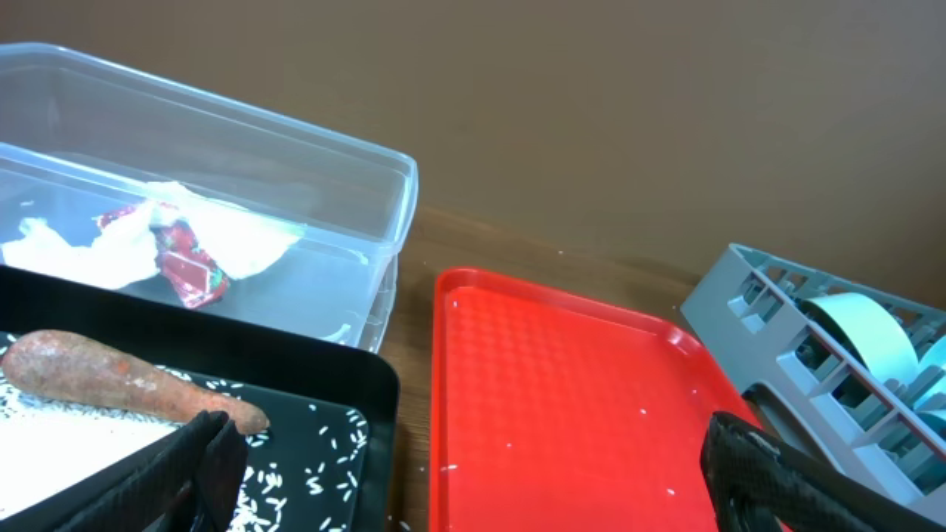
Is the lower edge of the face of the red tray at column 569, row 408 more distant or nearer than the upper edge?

nearer

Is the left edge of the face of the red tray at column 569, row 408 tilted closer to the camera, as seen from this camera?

yes

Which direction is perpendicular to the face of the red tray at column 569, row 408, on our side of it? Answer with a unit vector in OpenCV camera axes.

(0.33, -0.82, -0.47)

